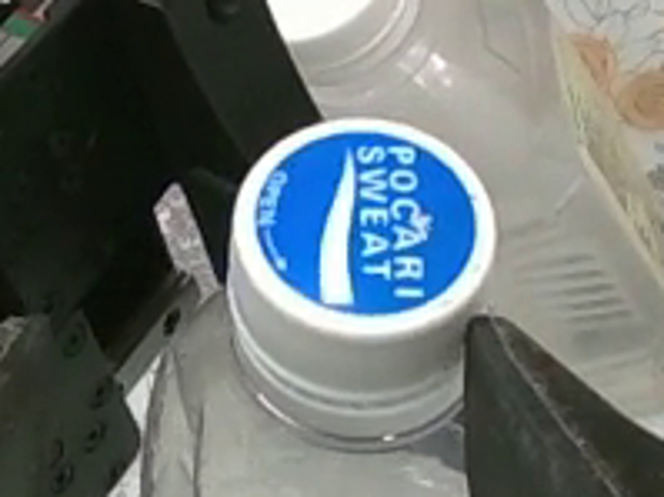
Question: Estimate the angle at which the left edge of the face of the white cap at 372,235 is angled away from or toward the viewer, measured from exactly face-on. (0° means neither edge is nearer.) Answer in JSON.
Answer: {"direction": "toward", "degrees": 6}

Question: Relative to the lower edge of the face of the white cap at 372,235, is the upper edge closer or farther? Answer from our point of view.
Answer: Farther

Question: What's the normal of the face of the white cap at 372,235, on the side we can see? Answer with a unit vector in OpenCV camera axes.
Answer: (0.07, -0.46, -0.89)

